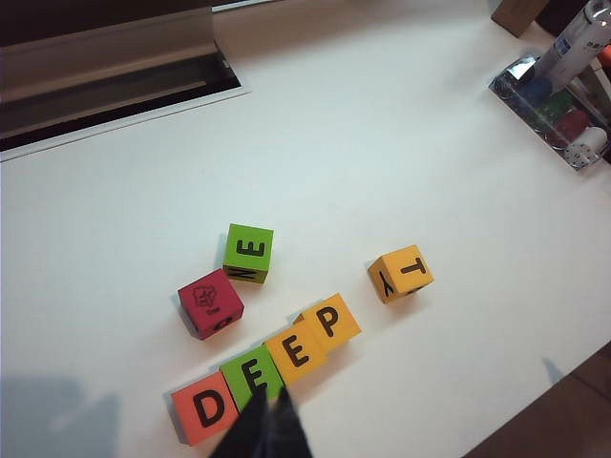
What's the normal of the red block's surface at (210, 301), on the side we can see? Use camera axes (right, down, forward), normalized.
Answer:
x=0.18, y=-0.38, z=-0.91
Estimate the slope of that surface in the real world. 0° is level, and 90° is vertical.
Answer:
1 degree
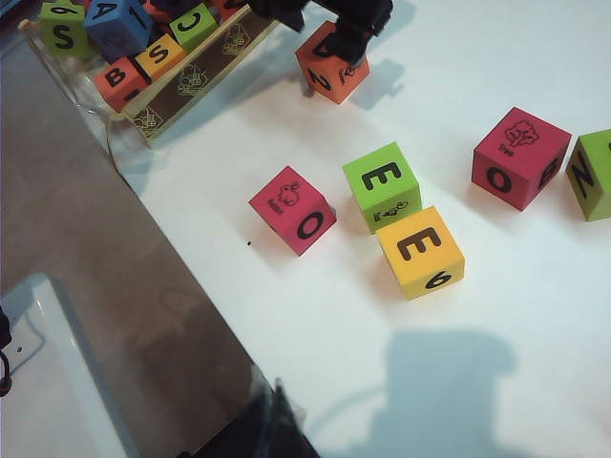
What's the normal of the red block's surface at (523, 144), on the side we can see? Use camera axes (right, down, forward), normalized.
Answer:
x=-0.31, y=-0.40, z=-0.86
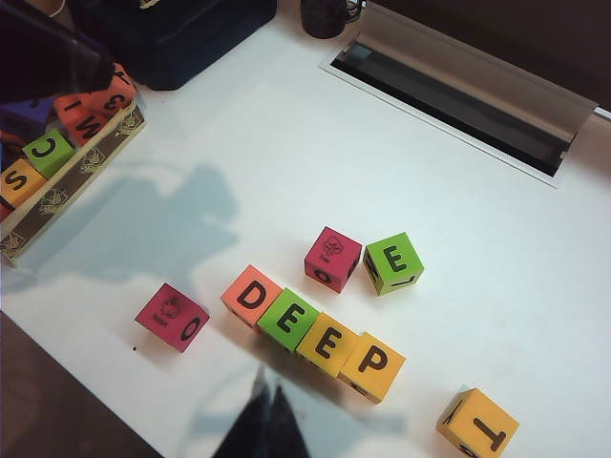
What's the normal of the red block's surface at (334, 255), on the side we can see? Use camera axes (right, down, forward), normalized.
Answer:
x=-0.03, y=-0.42, z=-0.91
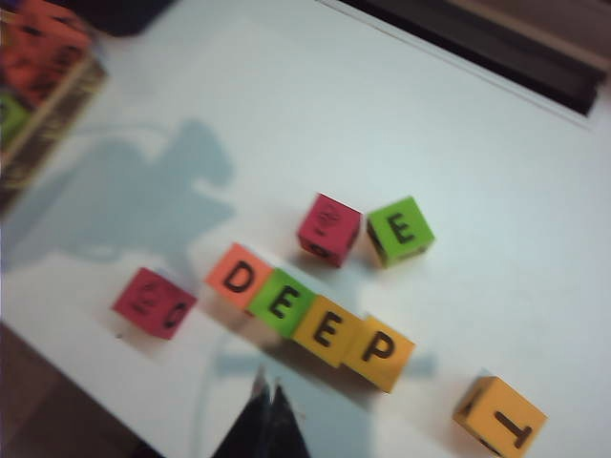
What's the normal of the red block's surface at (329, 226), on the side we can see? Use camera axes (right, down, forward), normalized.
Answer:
x=-0.10, y=-0.30, z=-0.95
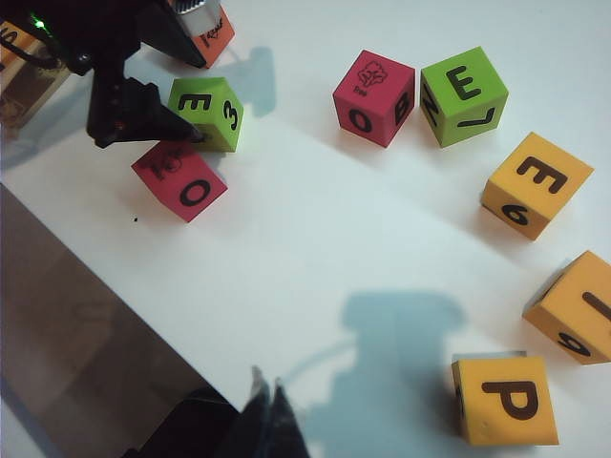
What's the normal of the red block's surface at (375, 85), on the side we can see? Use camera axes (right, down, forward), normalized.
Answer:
x=-0.22, y=-0.33, z=-0.92
